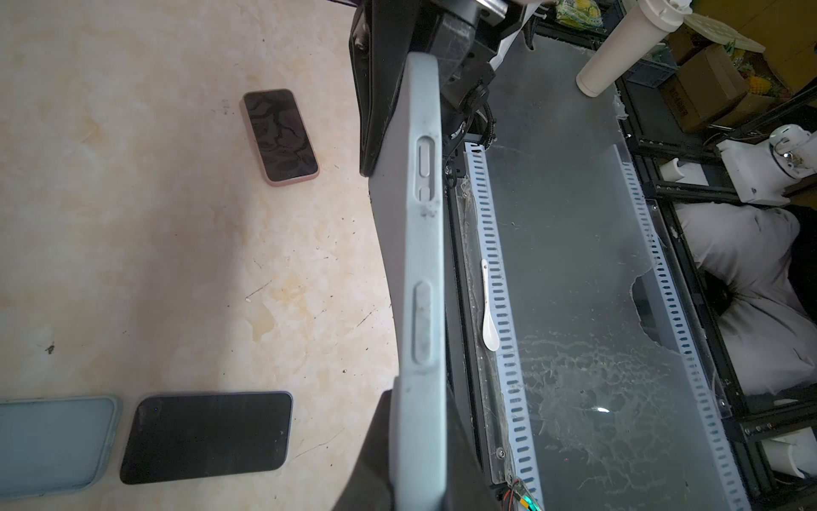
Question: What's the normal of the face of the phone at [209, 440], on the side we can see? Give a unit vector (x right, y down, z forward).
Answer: (0.27, -0.26, -0.93)

